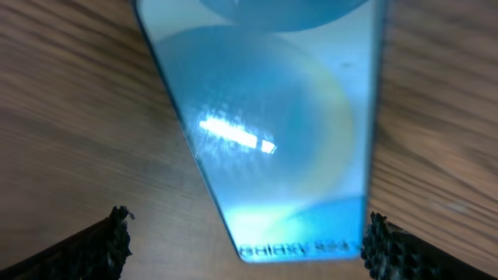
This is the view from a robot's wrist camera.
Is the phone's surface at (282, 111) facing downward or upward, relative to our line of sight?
down
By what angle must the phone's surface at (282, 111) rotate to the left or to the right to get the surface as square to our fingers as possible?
turn it 3° right
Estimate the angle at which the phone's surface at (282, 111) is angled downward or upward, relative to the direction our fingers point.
9° down
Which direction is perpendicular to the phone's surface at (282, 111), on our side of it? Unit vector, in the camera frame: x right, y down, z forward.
(-0.06, 0.57, -0.82)
